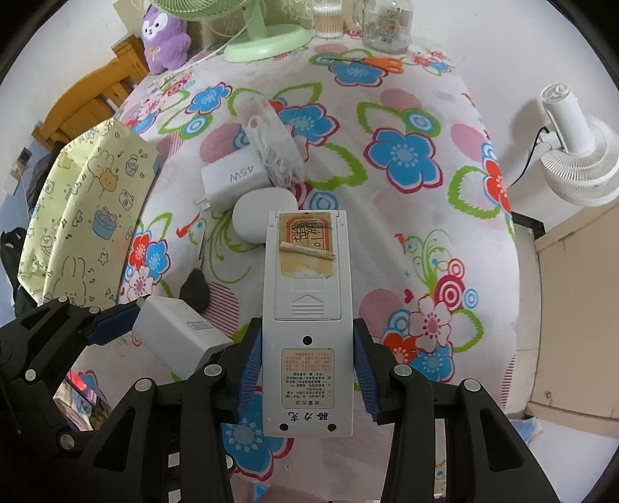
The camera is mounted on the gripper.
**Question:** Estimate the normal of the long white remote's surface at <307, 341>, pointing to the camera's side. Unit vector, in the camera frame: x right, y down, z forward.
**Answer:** (-0.03, -0.34, -0.94)

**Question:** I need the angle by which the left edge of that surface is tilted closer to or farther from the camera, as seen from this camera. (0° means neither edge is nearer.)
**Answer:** farther by 2°

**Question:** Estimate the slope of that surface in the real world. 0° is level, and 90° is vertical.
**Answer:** 4°

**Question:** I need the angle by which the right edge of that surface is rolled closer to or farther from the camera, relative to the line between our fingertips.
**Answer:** closer by 3°

